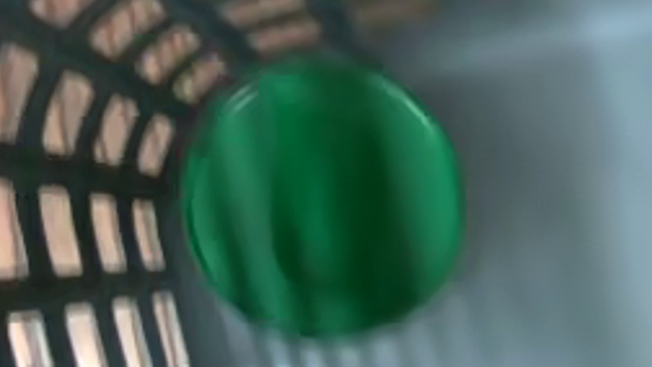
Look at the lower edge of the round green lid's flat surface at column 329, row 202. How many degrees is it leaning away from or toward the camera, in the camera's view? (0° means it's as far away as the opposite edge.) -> 3° toward
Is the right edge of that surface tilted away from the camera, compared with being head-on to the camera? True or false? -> False
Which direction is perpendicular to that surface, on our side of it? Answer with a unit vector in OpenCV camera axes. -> [-0.18, -0.07, -0.98]
